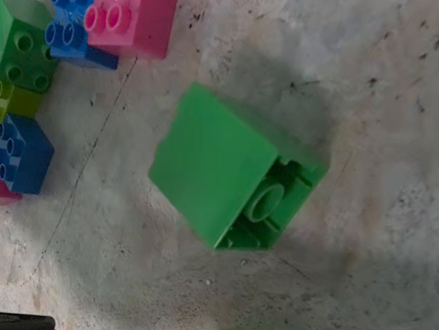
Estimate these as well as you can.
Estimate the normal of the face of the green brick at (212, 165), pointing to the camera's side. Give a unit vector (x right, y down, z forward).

x=-0.56, y=-0.16, z=-0.82

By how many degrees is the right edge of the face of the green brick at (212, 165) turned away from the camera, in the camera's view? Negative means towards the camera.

-35

